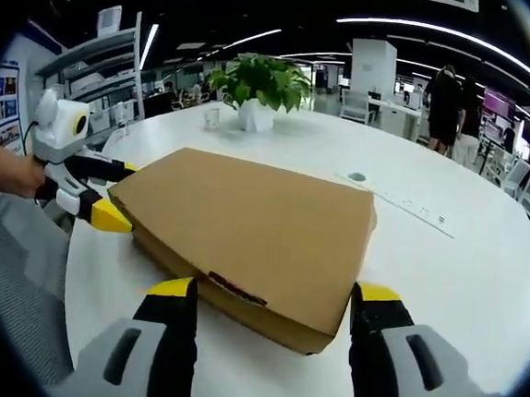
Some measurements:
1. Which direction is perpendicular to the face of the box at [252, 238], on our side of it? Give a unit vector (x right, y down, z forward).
x=-0.03, y=-0.82, z=-0.57
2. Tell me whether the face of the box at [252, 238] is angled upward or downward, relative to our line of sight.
upward
